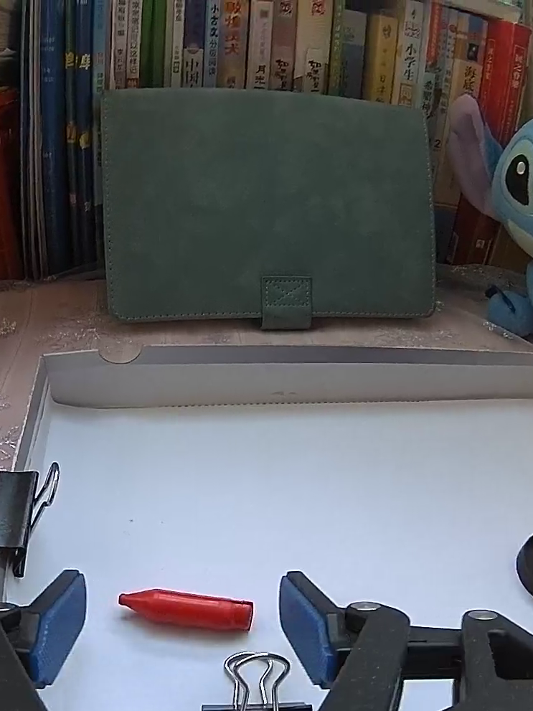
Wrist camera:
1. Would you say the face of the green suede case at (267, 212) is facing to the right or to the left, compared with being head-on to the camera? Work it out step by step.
Normal (right, down, forward): x=0.24, y=0.10, z=-0.97
Result: Right
